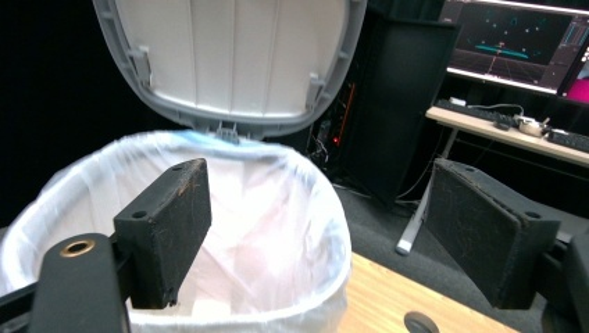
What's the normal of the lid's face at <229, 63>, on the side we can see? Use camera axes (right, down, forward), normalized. [0.00, 0.74, -0.68]
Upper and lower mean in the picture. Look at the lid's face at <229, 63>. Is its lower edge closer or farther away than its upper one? Farther away
